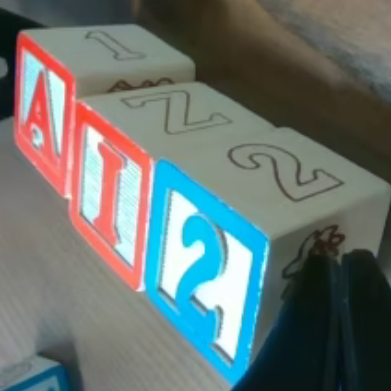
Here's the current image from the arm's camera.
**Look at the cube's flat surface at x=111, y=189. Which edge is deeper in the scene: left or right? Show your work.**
Normal (right, down, forward): [-0.81, 0.22, -0.54]
Result: left

